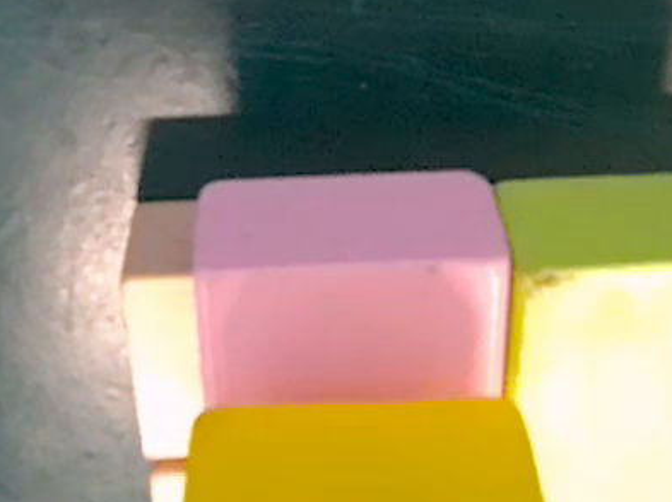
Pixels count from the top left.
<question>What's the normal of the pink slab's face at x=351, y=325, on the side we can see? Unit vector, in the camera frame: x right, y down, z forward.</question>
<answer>[0.04, 0.42, -0.91]</answer>
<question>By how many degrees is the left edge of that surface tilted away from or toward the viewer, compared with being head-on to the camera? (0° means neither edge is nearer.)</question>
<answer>3 degrees toward</answer>
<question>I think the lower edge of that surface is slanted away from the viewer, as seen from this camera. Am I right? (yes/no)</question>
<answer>Yes</answer>
